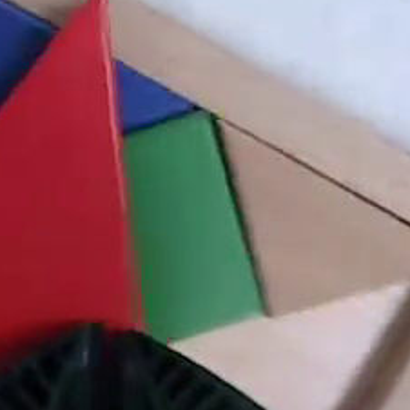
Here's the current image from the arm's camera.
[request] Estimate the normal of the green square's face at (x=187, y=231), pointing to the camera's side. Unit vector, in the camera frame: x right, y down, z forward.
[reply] x=0.10, y=0.08, z=-0.99
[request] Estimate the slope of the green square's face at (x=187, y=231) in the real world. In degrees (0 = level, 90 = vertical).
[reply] 1°.
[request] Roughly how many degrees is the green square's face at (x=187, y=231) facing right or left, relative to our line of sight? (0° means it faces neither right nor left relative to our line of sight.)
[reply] Right by 5°.
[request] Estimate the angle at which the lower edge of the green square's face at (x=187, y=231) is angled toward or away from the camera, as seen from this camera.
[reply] Away from the camera by 6°.
